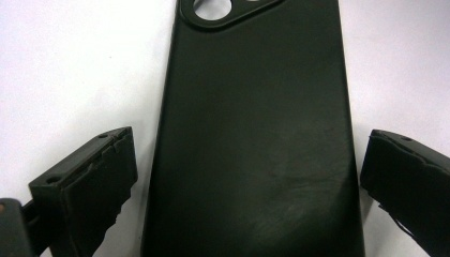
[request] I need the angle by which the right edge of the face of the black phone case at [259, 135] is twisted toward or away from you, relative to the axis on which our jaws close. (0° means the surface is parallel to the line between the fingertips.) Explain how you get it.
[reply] Normal (right, down, forward): x=-0.01, y=-0.25, z=-0.97
Line between the fingertips: x=1.00, y=0.00, z=-0.01
Result: 0°.
